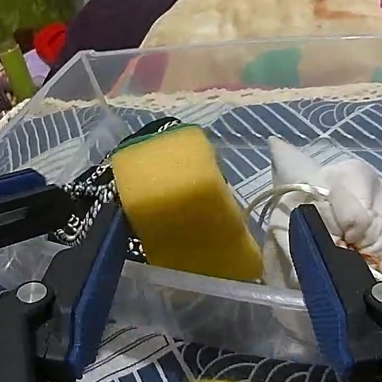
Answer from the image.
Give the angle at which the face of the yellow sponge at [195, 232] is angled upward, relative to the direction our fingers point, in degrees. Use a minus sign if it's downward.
-10
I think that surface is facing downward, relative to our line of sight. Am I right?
Yes
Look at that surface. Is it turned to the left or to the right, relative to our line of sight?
Right
